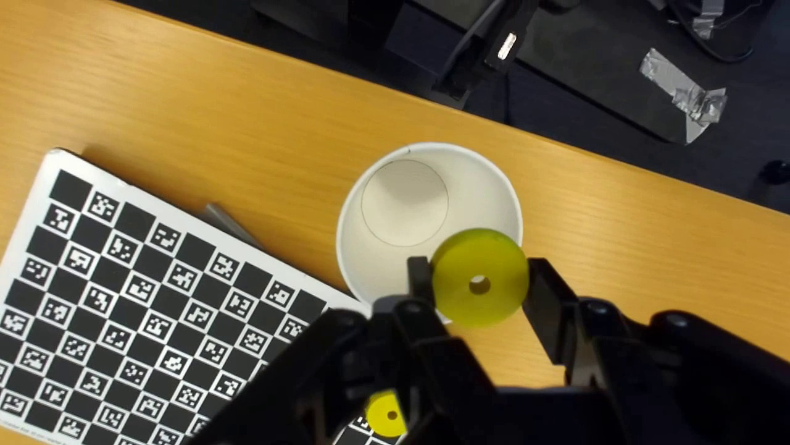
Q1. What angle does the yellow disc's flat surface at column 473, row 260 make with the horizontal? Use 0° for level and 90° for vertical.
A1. 14°

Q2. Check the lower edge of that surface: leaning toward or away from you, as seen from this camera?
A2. away

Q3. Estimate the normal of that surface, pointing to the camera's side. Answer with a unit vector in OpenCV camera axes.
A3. (-0.09, 0.32, -0.94)

